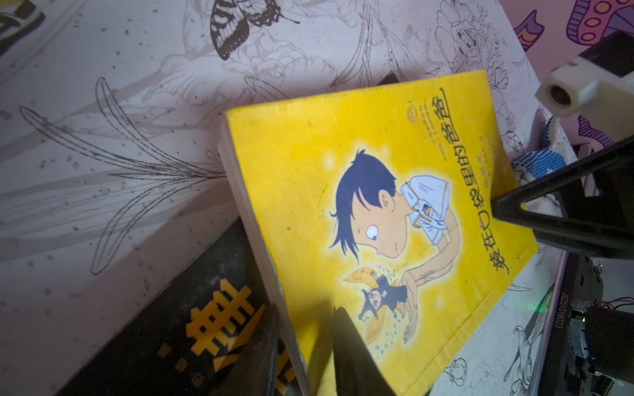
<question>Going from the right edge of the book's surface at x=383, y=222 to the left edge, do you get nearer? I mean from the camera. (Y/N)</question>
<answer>Y</answer>
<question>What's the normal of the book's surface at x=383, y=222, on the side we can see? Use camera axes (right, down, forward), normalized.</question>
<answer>[0.52, -0.10, -0.85]</answer>
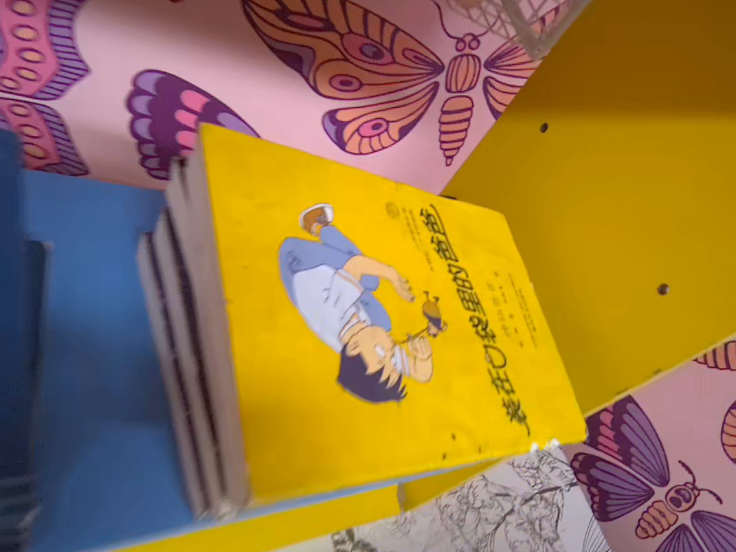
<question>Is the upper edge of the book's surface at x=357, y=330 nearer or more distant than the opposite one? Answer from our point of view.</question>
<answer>more distant</answer>
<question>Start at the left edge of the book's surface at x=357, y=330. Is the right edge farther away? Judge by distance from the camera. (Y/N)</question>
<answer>Y</answer>
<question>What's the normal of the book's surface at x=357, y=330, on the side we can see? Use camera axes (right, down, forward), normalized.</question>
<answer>[0.58, -0.48, -0.65]</answer>
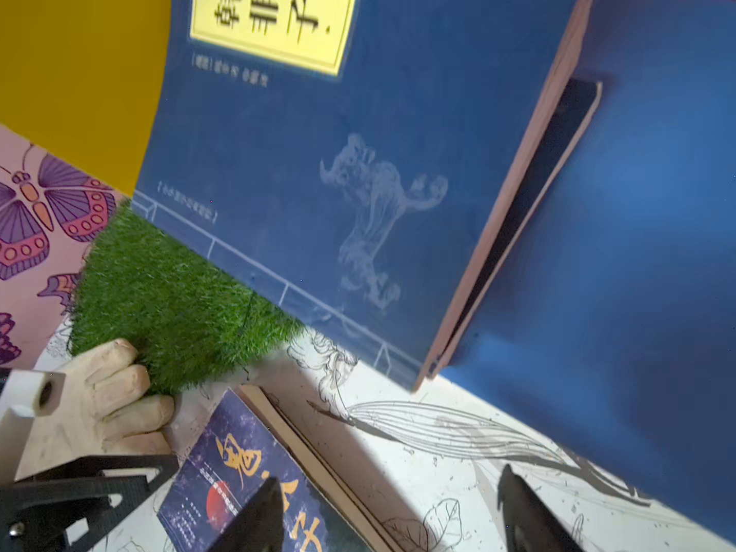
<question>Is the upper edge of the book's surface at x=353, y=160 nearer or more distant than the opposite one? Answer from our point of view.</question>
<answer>more distant</answer>
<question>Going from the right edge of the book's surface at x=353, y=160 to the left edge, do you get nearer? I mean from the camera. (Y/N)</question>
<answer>N</answer>
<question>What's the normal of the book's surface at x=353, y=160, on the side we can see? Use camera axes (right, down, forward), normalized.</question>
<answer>[-0.47, -0.09, -0.88]</answer>
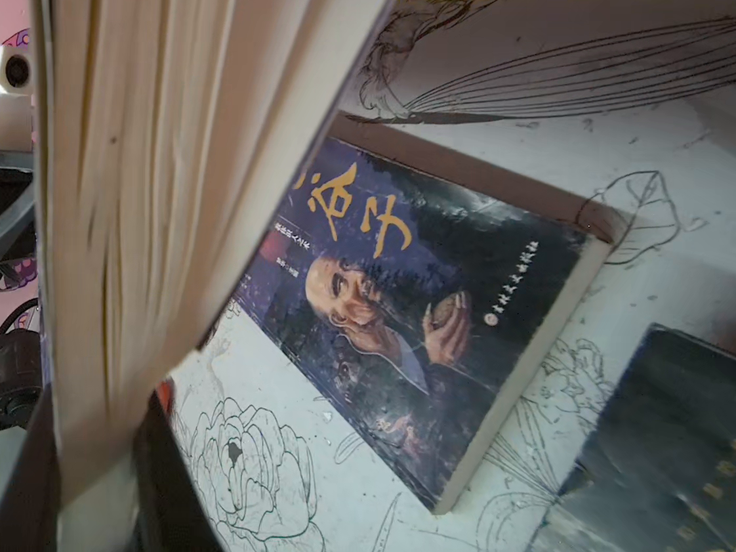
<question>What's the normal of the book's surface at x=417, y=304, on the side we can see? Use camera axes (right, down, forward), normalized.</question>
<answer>[-0.57, -0.07, -0.82]</answer>
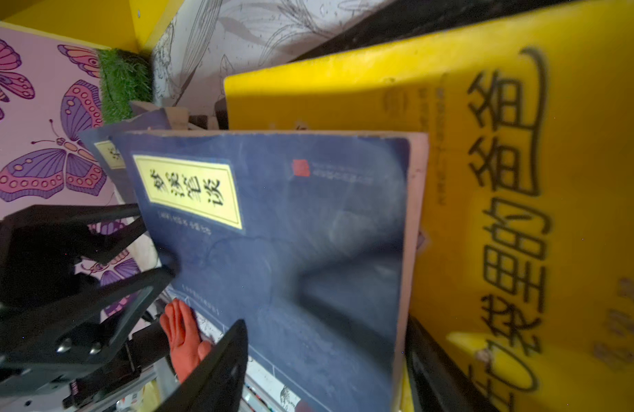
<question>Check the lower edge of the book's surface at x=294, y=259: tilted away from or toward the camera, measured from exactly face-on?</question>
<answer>away</answer>
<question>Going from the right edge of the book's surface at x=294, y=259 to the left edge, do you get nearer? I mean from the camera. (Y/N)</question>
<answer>N</answer>
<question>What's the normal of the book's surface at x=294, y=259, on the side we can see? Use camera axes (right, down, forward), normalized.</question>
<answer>[-0.57, 0.32, -0.75]</answer>
